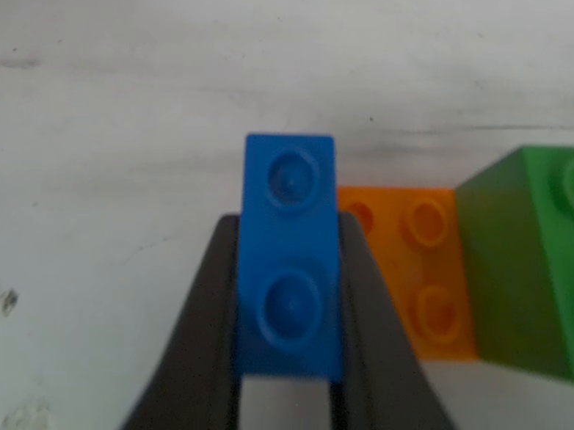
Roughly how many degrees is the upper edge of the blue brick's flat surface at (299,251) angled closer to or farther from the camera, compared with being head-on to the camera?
3 deg closer.
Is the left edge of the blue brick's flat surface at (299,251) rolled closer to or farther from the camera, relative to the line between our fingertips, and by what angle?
0 deg.
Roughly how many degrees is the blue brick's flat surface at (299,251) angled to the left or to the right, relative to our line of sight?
2 deg right.
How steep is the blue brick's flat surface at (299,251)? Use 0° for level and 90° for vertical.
8 deg.
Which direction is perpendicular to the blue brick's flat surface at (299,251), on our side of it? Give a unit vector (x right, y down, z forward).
[0.01, 0.00, -1.00]
